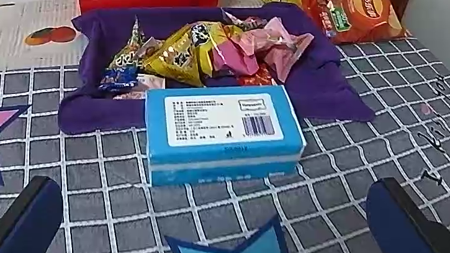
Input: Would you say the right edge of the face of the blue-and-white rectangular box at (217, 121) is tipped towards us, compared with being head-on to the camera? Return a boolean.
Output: False
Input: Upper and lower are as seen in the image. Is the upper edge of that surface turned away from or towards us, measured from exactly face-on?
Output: Away
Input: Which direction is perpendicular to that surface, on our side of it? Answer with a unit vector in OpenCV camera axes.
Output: x=0.13, y=-0.62, z=-0.77
